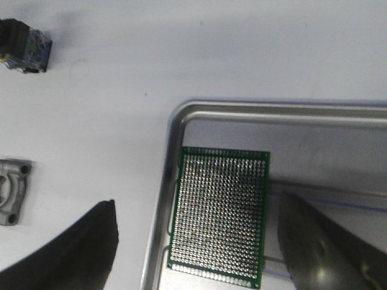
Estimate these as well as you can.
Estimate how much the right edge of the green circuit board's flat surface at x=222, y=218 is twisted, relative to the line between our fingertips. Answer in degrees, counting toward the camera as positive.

22

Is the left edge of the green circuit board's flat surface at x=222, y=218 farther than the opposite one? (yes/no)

Yes

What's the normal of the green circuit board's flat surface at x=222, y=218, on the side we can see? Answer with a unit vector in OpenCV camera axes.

[-0.38, -0.19, -0.90]

